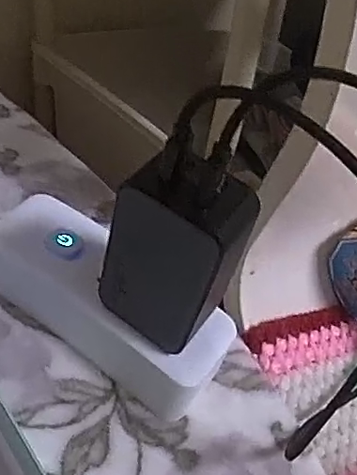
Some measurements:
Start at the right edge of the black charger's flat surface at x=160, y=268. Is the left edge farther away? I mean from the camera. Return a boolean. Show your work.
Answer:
Normal (right, down, forward): x=-0.45, y=0.51, z=-0.73
Result: true
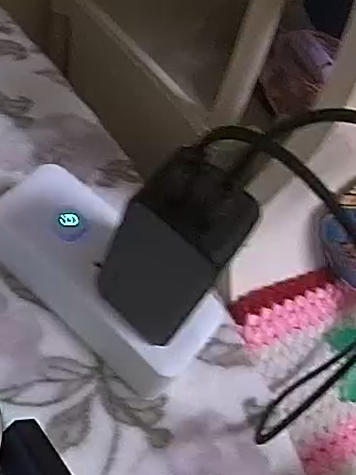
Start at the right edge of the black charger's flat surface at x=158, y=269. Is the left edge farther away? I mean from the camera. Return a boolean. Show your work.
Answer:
Normal (right, down, forward): x=-0.51, y=0.57, z=-0.64
Result: true
